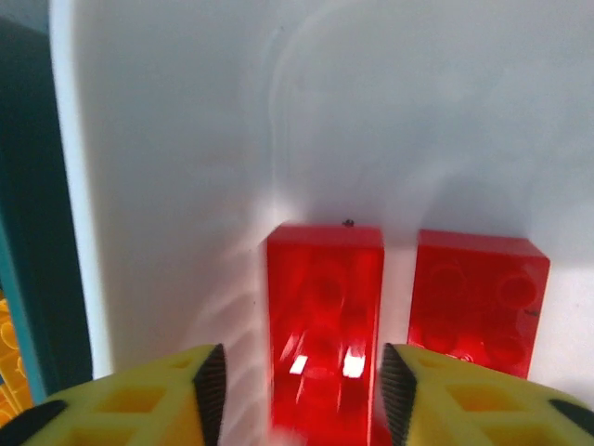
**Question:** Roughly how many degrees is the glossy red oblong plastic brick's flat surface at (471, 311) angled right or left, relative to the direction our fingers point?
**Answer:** 22° left

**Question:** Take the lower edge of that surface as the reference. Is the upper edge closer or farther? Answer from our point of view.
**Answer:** closer

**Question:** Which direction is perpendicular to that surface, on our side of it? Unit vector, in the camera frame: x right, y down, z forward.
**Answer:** [-0.38, 0.19, -0.90]

